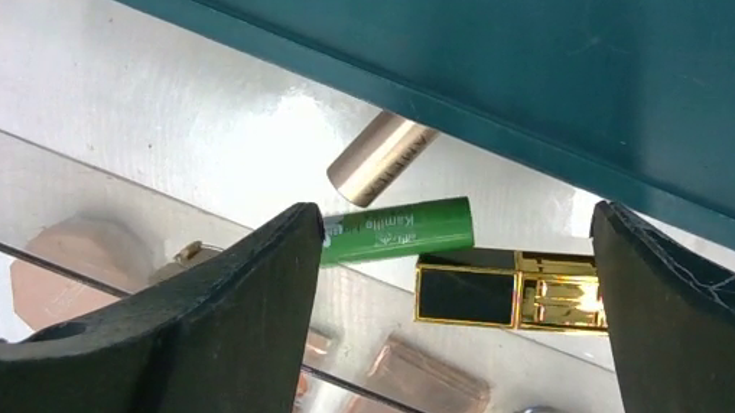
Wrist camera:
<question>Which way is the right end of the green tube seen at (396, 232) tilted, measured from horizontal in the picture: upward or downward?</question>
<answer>up</answer>
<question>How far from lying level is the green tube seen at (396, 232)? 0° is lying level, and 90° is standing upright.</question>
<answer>2 degrees</answer>
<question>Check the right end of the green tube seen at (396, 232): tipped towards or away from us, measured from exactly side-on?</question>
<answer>towards</answer>
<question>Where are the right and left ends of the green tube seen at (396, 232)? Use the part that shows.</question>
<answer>(472, 220) and (318, 244)</answer>
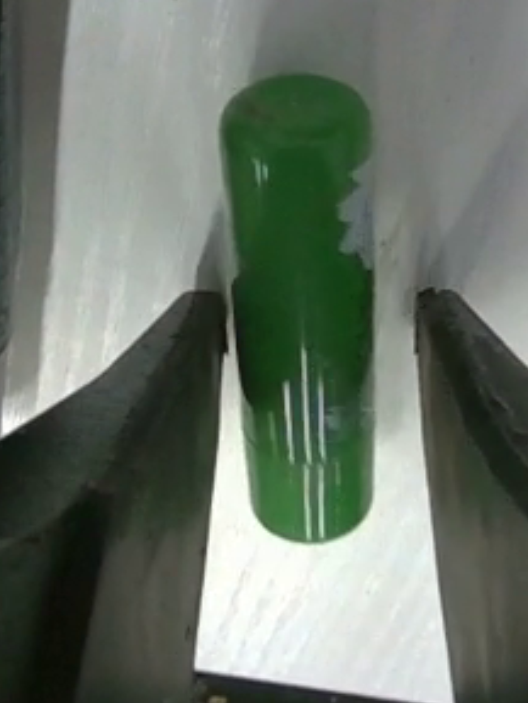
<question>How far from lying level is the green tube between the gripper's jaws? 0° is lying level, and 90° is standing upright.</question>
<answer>2 degrees</answer>
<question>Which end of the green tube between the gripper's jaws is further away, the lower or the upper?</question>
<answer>lower</answer>
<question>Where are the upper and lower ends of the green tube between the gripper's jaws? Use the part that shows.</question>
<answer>(297, 75) and (312, 541)</answer>
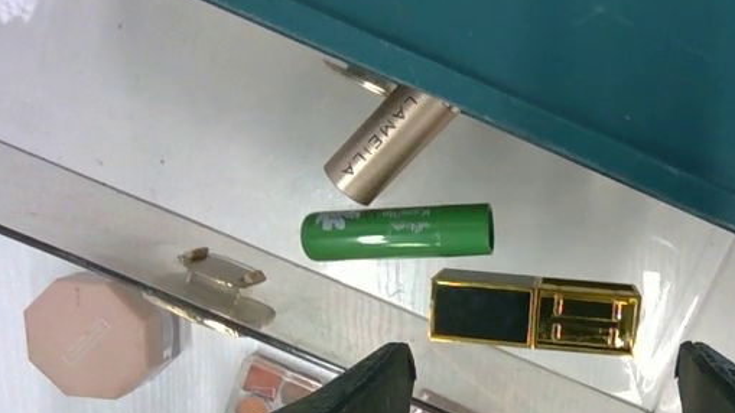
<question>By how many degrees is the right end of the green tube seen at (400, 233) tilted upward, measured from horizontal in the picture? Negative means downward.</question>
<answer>3</answer>
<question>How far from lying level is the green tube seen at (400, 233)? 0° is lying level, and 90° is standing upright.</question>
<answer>2 degrees</answer>
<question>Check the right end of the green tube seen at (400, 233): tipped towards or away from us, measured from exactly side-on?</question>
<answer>towards</answer>
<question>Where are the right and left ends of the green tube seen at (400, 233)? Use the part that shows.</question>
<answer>(493, 229) and (300, 238)</answer>
